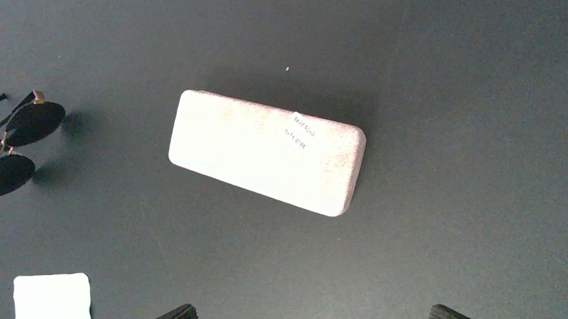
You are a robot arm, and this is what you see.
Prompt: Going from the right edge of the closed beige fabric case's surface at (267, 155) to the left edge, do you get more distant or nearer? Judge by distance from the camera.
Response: More distant

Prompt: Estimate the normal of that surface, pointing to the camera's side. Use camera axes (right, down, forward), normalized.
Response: [-0.41, 0.01, -0.91]

